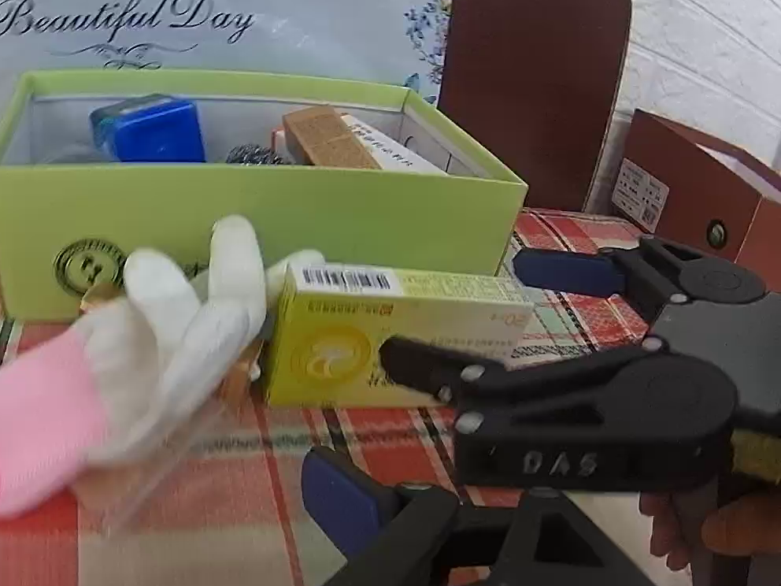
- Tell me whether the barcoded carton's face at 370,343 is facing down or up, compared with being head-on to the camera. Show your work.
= Normal (right, down, forward): (0.31, 0.57, -0.76)
Result: Down
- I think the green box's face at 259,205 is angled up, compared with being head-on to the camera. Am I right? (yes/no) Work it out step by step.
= Normal (right, down, forward): (0.36, 0.62, -0.70)
Result: No
